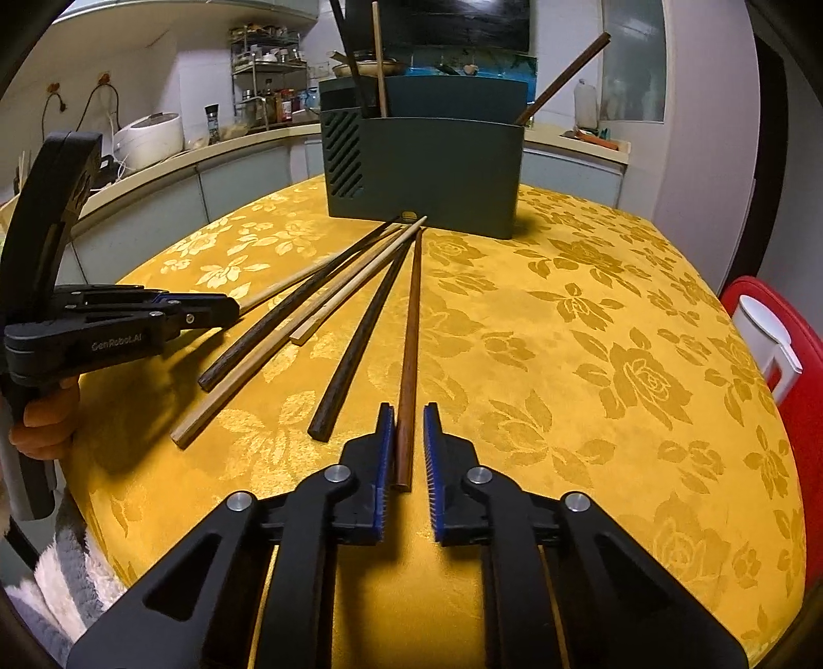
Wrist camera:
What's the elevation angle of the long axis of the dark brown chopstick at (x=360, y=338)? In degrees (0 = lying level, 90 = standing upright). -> 1 deg
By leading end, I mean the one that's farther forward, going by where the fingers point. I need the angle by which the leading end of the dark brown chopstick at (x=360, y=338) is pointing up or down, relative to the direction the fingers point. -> up by 25 deg
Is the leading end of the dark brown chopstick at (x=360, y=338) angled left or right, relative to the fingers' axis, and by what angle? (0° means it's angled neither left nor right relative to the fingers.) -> right by 11 deg
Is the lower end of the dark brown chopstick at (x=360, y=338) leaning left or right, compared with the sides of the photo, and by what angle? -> left by 25 deg
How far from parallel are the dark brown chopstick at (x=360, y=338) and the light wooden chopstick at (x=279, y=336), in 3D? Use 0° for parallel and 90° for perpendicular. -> 13 deg
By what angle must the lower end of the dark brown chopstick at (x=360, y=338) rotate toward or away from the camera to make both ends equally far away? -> turn it away from the camera by 54 deg
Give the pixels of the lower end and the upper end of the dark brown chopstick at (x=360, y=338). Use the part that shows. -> (x=315, y=439) and (x=408, y=239)
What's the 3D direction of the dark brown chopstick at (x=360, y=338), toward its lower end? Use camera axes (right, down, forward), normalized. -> (-0.17, 0.62, -0.77)
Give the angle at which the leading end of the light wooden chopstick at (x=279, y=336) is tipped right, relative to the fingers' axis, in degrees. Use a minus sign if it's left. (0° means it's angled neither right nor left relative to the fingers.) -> 25
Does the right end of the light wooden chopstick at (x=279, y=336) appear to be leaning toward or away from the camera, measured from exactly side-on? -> away
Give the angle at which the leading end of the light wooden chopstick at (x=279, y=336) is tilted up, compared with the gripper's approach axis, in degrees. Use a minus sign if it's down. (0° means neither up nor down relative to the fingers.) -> 25
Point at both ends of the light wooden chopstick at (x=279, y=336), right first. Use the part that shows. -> (x=393, y=237) and (x=176, y=444)
